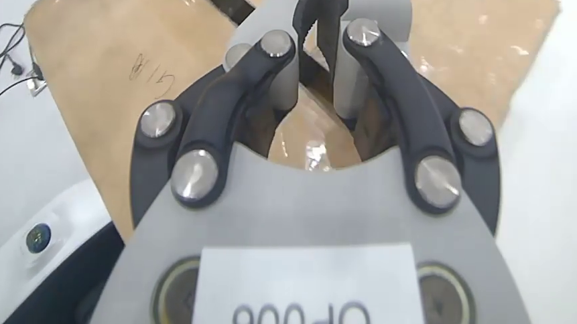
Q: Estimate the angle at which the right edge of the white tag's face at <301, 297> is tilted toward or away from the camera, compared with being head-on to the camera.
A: Toward the camera by 2°
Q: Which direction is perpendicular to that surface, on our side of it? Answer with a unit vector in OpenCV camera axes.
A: (-0.08, -0.28, -0.96)
